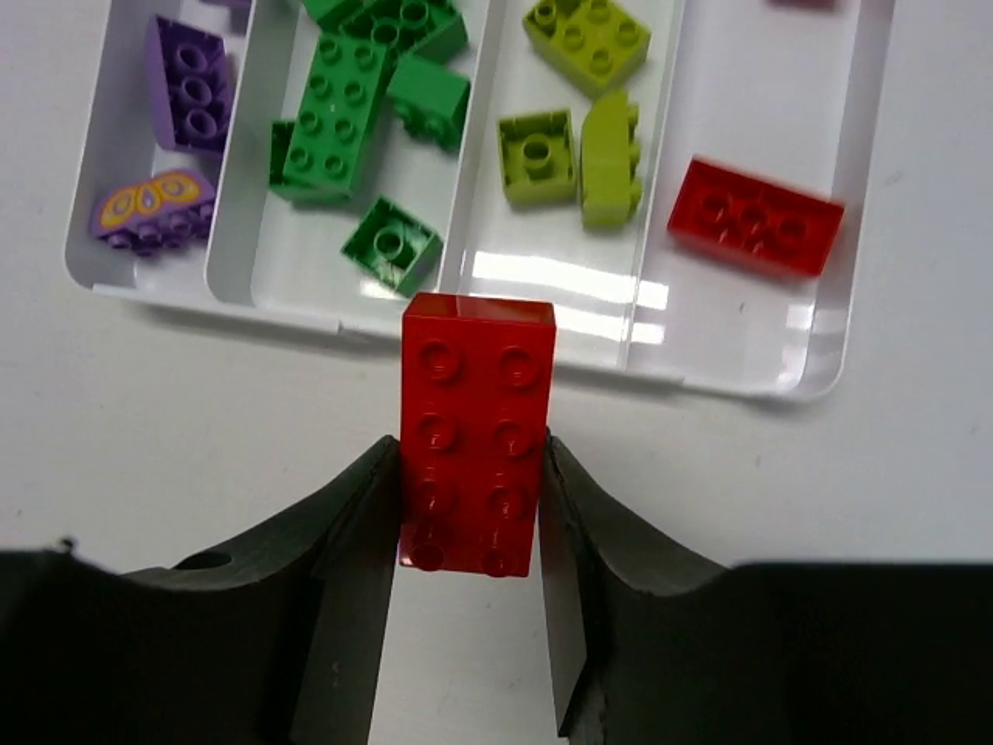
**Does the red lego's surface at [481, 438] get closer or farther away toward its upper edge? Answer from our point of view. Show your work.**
Normal (right, down, forward): (-0.06, 0.31, -0.95)
Result: closer

